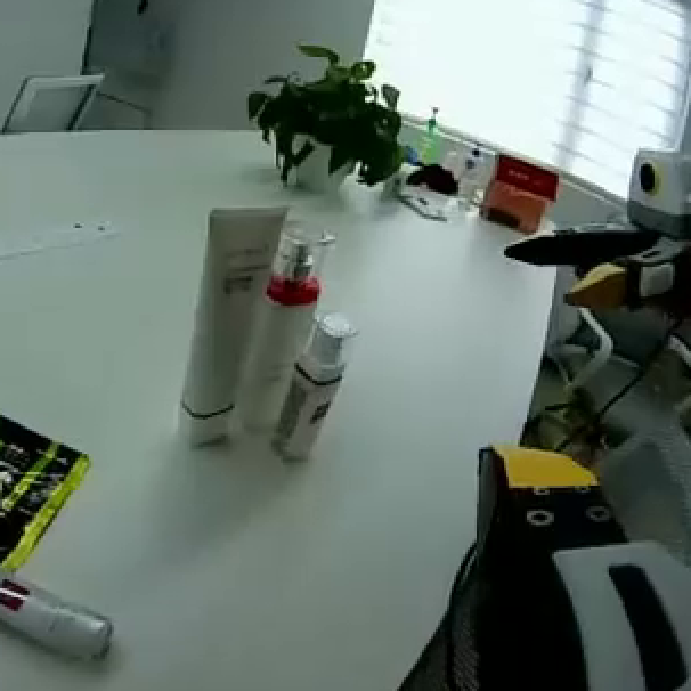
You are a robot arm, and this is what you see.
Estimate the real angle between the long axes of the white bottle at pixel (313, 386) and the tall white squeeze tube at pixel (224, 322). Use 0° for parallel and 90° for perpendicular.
2 degrees.
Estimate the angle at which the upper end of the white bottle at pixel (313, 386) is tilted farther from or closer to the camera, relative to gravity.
3 degrees farther.
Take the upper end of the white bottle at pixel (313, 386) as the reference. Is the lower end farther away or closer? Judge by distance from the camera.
Farther away.
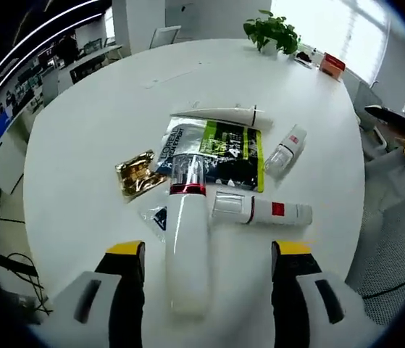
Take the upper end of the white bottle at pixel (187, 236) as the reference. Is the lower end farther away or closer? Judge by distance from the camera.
Closer.
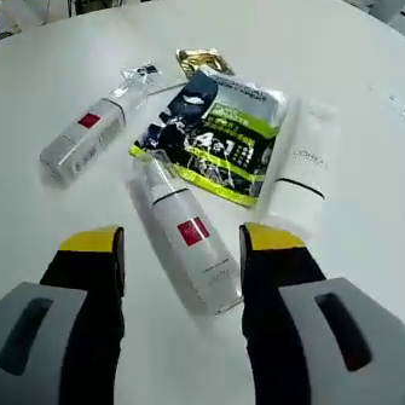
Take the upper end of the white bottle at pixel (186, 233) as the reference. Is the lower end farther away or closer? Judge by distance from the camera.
Closer.
